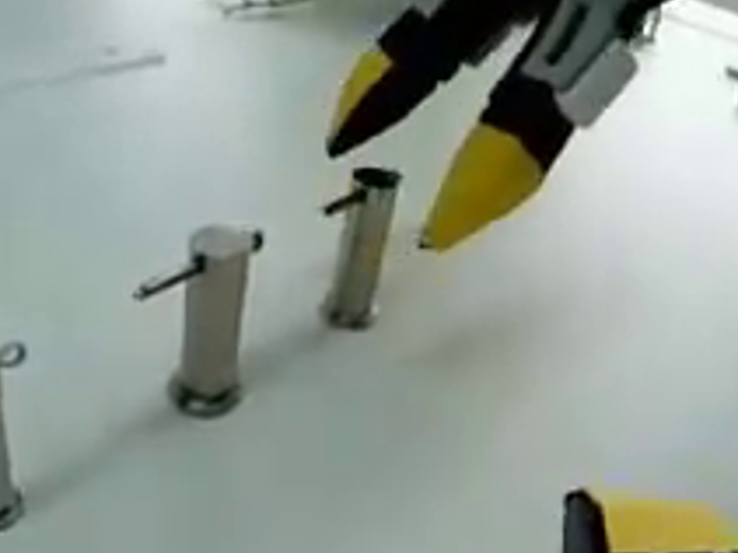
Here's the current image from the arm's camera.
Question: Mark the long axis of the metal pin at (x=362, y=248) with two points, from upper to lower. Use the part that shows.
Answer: (x=376, y=167) and (x=345, y=328)

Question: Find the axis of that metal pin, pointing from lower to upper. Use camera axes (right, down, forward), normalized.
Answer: [0.18, -0.84, -0.52]

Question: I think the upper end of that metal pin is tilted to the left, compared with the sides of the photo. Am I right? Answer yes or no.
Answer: no

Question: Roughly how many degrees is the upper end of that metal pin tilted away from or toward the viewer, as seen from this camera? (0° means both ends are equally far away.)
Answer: 29° toward

